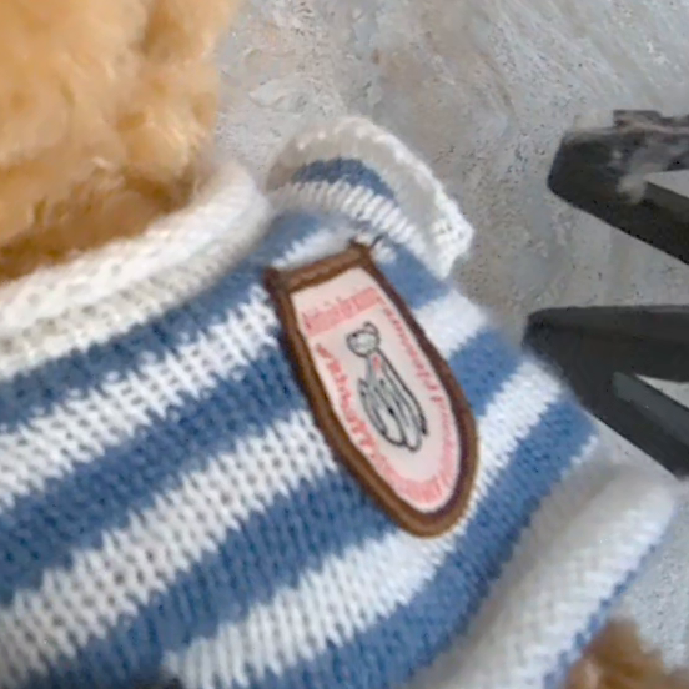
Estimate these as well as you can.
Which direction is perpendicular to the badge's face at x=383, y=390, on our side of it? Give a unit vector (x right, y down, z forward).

(0.73, -0.40, -0.56)

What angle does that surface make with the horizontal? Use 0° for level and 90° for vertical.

16 degrees

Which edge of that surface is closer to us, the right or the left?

the left edge

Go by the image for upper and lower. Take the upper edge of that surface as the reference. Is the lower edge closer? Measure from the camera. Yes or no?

yes

